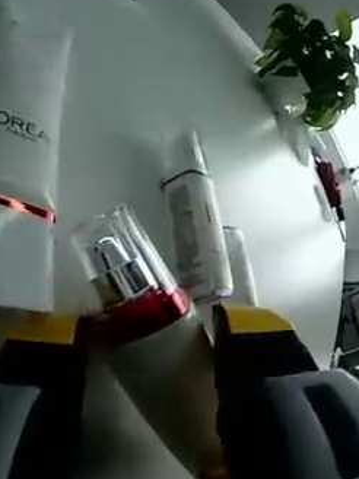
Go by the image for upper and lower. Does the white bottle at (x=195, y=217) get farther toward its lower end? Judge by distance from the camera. No.
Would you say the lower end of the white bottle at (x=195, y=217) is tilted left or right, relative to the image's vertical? Right.
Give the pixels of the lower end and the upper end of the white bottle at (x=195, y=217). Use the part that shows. (x=208, y=301) and (x=179, y=133)
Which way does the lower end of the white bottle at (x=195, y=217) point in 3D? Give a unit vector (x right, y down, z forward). (0.14, 0.95, -0.29)
